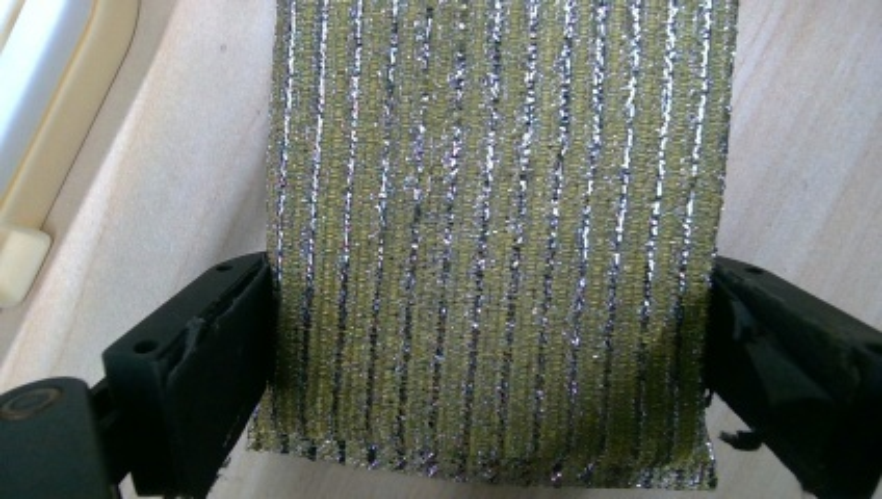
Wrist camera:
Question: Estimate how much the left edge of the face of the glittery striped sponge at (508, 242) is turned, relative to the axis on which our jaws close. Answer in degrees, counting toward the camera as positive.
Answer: -2

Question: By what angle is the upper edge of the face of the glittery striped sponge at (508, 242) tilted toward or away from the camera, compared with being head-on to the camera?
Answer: 2° toward.

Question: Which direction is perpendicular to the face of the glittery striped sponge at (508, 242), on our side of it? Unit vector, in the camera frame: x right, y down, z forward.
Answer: x=-0.04, y=0.06, z=-1.00

